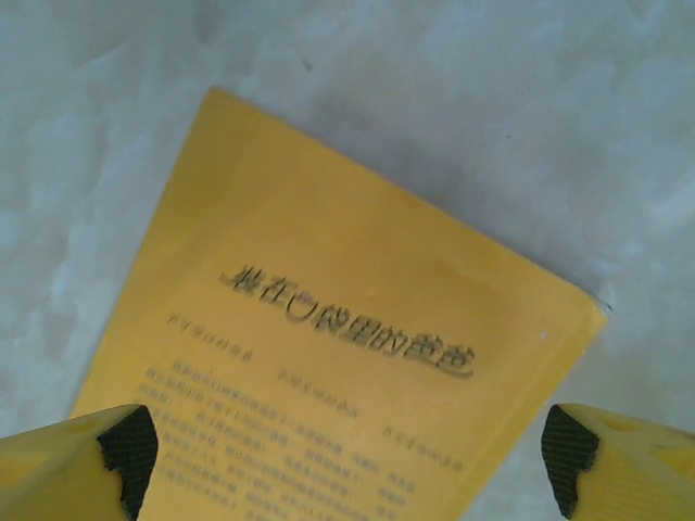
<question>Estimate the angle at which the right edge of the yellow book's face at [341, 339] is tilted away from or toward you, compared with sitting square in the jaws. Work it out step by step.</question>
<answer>Normal (right, down, forward): x=-0.07, y=0.20, z=-0.98
Line between the fingertips: x=1.00, y=0.00, z=0.00
Result: 4 deg toward</answer>
